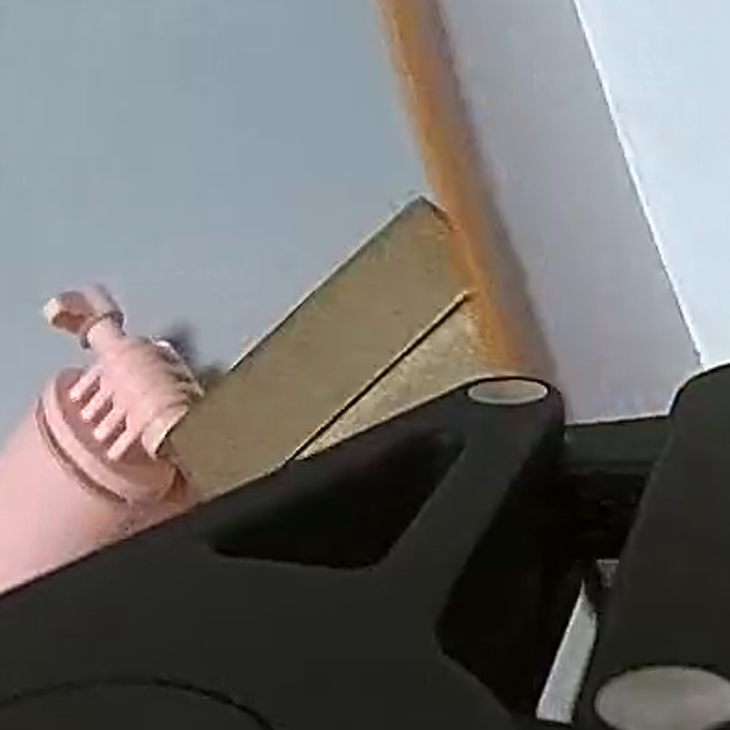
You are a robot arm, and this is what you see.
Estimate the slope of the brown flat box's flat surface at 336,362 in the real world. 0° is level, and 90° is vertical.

0°.

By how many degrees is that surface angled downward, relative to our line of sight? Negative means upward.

-12

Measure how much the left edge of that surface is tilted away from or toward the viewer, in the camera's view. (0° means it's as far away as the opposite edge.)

28° away.

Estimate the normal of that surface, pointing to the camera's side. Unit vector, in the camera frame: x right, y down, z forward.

x=-0.44, y=-0.18, z=-0.88

